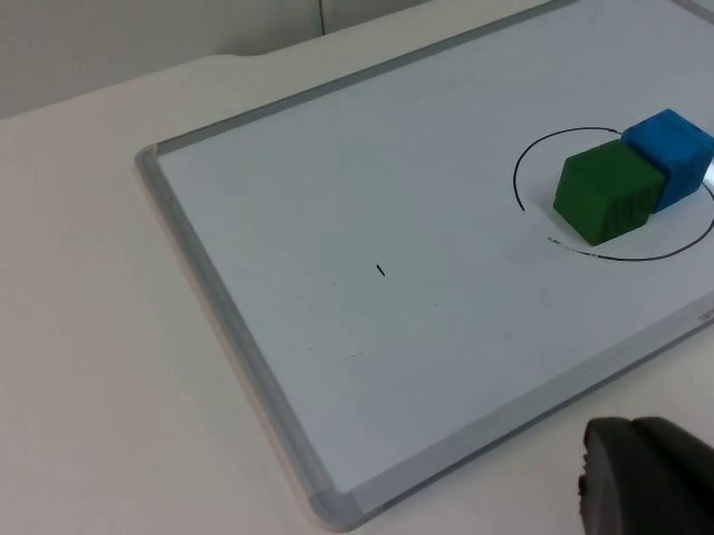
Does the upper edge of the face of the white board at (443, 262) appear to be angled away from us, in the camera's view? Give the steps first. Normal (right, down, forward): [-0.06, -0.66, -0.75]
Result: Yes
